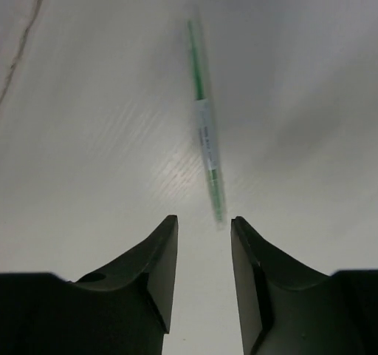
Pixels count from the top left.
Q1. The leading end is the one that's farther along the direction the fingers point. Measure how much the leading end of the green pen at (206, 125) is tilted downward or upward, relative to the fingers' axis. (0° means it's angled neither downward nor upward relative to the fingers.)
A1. 64° upward

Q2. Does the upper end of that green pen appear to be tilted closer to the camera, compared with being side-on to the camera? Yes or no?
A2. yes

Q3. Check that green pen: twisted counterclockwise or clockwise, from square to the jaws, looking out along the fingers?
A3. counterclockwise

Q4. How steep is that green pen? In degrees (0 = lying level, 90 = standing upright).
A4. 0°

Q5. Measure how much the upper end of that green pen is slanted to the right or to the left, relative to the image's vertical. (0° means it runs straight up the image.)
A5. 8° to the left

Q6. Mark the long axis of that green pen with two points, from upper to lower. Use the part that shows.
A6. (191, 16) and (220, 222)

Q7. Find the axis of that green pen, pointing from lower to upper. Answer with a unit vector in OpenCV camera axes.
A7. (-0.16, -0.91, -0.37)

